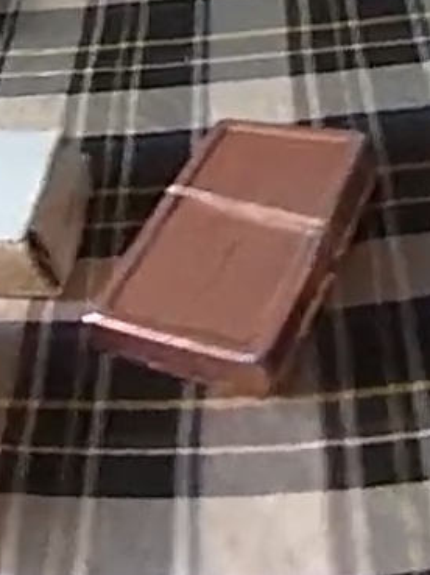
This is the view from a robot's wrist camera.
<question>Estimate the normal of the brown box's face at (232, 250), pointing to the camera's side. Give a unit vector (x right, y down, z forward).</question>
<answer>x=-0.19, y=-0.63, z=-0.75</answer>
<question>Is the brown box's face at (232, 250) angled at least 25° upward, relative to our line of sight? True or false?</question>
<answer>true</answer>
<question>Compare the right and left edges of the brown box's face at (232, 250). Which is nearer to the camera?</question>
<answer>right</answer>
